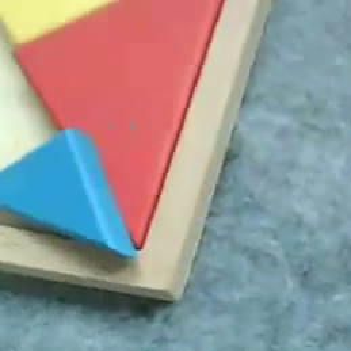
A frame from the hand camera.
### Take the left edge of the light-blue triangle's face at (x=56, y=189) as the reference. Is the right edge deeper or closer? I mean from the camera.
closer

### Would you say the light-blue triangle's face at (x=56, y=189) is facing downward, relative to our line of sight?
no

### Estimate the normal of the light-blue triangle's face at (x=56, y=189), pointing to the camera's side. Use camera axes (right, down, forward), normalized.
[-0.55, -0.27, -0.79]

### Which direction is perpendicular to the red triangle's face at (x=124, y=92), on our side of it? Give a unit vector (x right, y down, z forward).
[-0.27, -0.49, -0.83]

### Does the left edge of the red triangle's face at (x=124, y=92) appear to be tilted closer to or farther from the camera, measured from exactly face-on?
farther from the camera

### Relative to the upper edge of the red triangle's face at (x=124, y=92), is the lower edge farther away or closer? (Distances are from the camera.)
closer

